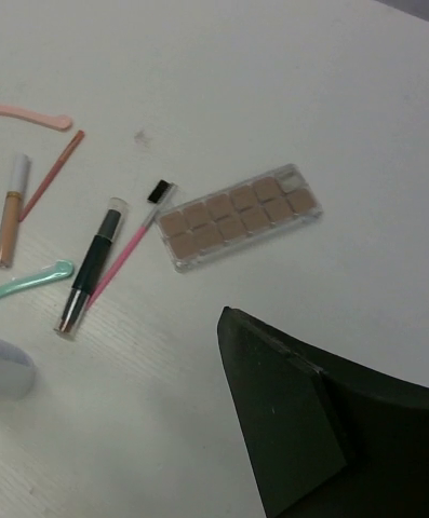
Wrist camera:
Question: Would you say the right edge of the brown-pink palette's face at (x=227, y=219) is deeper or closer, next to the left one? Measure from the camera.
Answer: deeper

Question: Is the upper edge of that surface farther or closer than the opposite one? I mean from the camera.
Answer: farther

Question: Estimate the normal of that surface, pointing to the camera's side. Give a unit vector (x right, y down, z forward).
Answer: x=0.19, y=-0.30, z=-0.93

